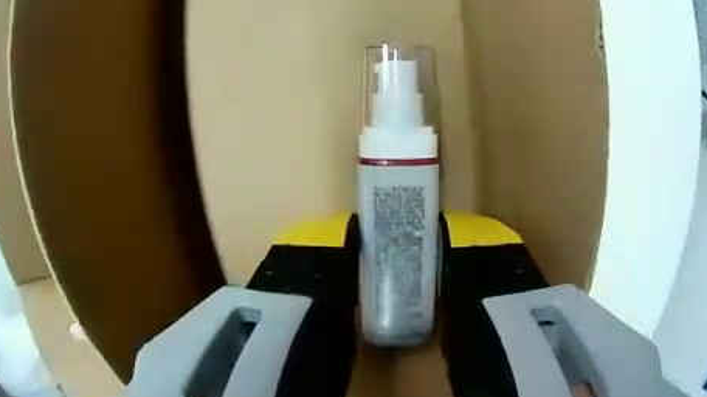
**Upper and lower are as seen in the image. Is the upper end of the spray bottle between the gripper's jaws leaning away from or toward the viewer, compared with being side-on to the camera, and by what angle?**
Toward the viewer by 1°

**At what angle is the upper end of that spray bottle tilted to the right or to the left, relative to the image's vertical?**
0°

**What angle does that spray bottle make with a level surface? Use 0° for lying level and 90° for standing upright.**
19°

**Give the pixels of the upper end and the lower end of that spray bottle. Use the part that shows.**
(x=398, y=45) and (x=398, y=345)

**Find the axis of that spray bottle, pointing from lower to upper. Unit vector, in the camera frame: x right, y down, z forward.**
x=0.02, y=-1.00, z=-0.02

